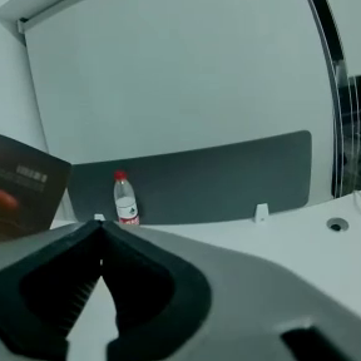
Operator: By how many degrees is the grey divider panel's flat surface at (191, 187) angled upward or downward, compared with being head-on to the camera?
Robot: 27 deg downward.
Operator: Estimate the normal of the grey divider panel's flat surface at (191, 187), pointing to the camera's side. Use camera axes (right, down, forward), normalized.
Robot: [-0.01, 0.43, -0.90]
